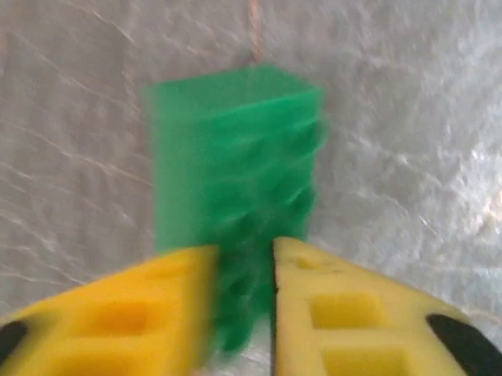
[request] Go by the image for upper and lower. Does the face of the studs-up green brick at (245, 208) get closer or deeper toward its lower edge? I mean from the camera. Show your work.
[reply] Normal (right, down, forward): [0.65, 0.25, -0.72]
Result: deeper
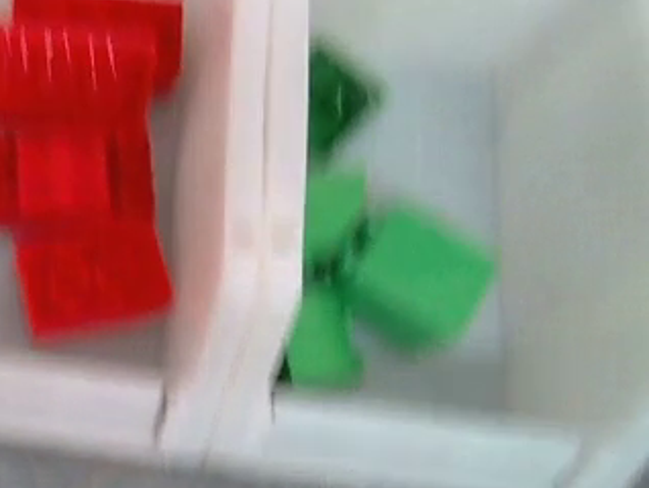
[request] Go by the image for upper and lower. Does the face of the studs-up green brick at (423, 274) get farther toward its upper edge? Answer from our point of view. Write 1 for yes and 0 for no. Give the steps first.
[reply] Normal (right, down, forward): [0.37, -0.28, -0.89]
Result: 1
